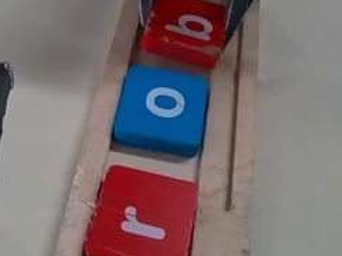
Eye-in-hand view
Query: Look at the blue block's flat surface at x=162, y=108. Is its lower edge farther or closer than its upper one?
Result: Closer.
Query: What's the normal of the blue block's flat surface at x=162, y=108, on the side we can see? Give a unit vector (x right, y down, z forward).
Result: [0.09, -0.53, -0.84]
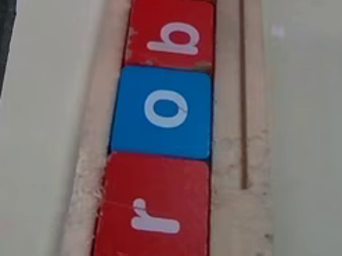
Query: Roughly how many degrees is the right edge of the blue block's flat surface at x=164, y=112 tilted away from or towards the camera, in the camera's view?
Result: Away by 3 degrees.
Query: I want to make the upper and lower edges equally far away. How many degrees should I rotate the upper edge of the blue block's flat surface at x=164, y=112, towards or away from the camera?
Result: Turn it towards the camera by 29 degrees.
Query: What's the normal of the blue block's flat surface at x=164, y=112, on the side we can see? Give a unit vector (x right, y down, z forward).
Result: [0.05, -0.46, -0.88]
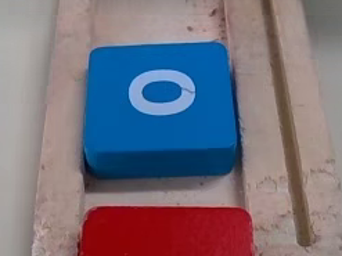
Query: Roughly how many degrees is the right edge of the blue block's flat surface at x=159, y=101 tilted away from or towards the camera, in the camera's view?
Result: Away by 1 degree.
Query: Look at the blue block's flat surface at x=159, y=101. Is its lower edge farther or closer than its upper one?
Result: Closer.
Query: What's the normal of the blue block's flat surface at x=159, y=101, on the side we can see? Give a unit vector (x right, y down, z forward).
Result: [0.03, -0.69, -0.73]
